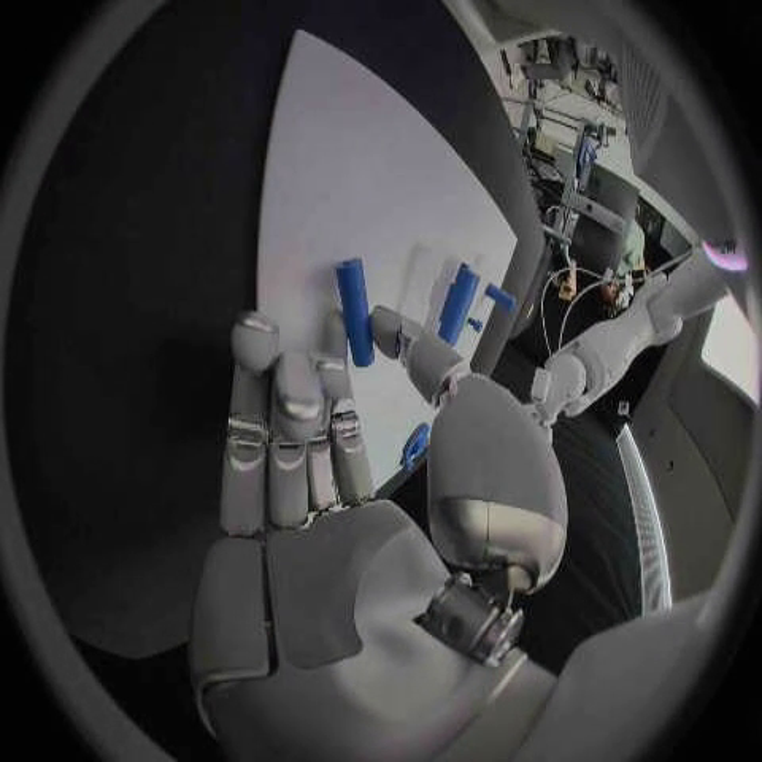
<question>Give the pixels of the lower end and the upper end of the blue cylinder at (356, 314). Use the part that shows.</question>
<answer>(365, 366) and (346, 261)</answer>
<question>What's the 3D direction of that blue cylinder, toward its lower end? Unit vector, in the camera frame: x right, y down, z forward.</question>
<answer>[0.11, 0.66, 0.74]</answer>
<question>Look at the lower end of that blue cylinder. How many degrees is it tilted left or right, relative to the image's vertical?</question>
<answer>Right by 10 degrees</answer>
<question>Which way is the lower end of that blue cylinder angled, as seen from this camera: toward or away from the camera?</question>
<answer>Away</answer>
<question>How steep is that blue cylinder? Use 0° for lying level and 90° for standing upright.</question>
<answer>3 degrees</answer>
